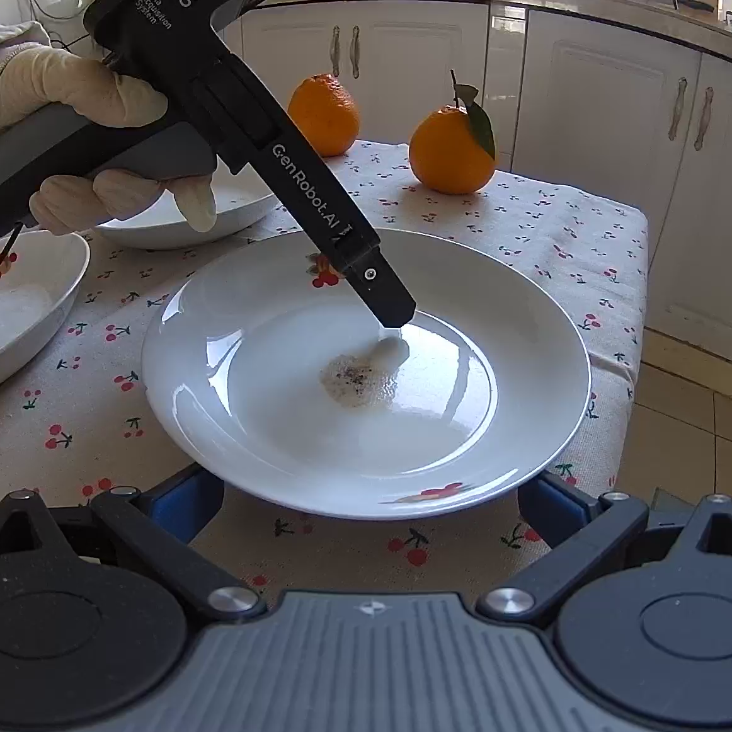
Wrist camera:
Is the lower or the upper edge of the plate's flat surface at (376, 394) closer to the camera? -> lower
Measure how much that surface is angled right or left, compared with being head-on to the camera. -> 2 degrees right
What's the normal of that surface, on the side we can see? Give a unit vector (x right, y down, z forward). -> (0.01, -0.65, -0.76)
